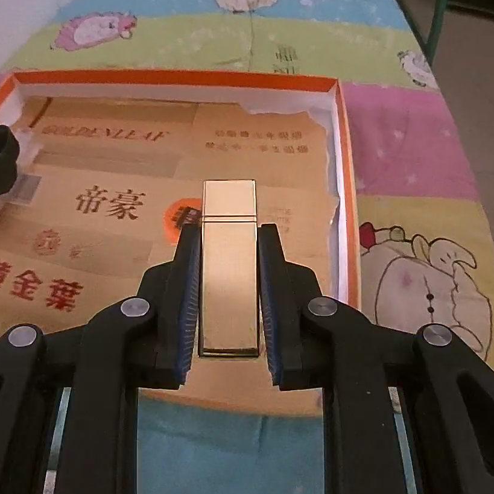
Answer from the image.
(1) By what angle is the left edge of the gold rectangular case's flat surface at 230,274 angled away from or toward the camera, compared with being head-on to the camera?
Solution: 3° away.
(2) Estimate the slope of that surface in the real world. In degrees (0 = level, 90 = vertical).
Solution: 11°.
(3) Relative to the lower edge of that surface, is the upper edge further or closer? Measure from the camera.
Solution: Further.
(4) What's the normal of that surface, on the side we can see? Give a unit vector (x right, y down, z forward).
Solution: x=-0.01, y=-0.33, z=-0.94
